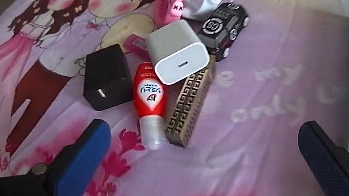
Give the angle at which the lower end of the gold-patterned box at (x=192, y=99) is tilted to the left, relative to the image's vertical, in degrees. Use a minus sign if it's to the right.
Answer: 25
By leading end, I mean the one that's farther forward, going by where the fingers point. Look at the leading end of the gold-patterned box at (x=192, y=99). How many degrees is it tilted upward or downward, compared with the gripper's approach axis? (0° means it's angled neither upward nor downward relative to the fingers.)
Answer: 35 degrees up
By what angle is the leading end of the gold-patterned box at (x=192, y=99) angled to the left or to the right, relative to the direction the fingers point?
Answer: 25 degrees right
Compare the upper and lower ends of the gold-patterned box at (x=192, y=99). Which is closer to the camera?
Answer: Lower
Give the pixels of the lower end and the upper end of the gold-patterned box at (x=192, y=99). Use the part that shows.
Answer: (x=171, y=143) and (x=212, y=55)
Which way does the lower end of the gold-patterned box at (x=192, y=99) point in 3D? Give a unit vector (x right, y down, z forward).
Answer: x=-0.42, y=0.81, z=-0.42
